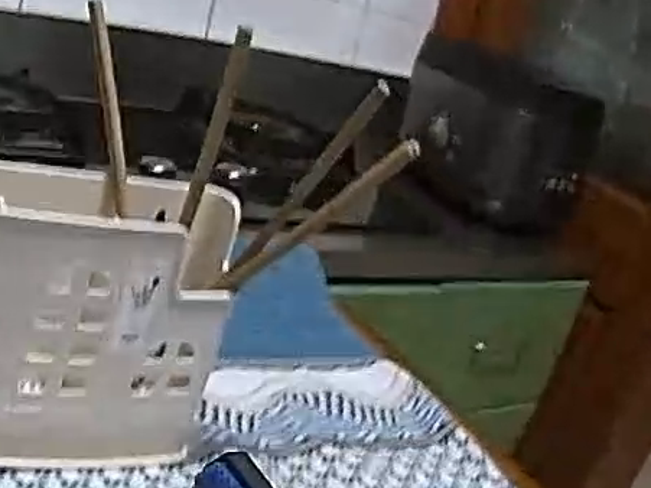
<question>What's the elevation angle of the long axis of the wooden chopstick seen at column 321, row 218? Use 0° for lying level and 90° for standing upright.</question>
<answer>56 degrees</answer>
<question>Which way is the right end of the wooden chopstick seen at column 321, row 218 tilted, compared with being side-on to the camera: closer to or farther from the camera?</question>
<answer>Closer to the camera</answer>
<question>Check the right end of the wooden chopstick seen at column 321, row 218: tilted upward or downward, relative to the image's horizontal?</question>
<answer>Upward</answer>
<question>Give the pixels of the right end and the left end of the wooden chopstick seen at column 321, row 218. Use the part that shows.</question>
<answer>column 417, row 143 and column 221, row 290</answer>
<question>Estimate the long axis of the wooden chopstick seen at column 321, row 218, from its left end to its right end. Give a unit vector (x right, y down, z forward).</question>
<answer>(0.79, -0.53, -0.31)</answer>
